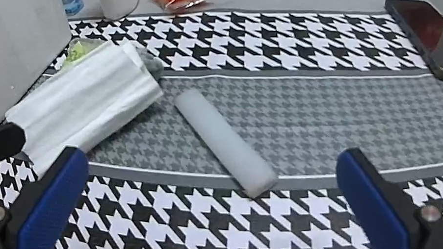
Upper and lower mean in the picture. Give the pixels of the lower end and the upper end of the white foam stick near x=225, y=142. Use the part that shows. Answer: x=269, y=191 and x=181, y=91
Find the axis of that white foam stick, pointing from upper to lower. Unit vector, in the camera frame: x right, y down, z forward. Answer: x=0.55, y=0.61, z=-0.57
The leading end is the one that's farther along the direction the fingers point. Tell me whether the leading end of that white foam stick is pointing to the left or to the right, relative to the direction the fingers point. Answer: left
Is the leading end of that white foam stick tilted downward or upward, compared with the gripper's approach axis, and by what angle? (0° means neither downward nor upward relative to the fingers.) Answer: 19° up
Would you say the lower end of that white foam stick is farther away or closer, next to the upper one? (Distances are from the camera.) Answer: closer
